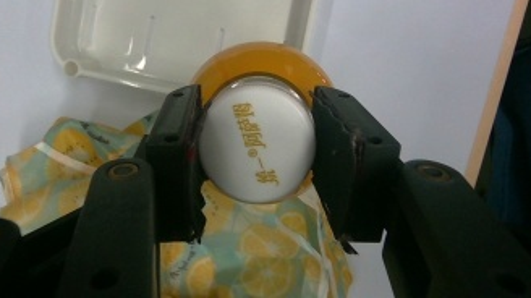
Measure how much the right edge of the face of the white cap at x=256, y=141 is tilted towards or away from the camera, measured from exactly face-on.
away by 1°
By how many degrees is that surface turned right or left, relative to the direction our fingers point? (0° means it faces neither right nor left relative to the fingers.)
left by 4°
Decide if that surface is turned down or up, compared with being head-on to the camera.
down
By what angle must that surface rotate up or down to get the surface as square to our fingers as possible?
turn it down by 8°
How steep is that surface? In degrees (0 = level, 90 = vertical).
4°
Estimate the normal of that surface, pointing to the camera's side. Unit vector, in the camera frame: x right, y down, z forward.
(0.04, 0.30, -0.95)
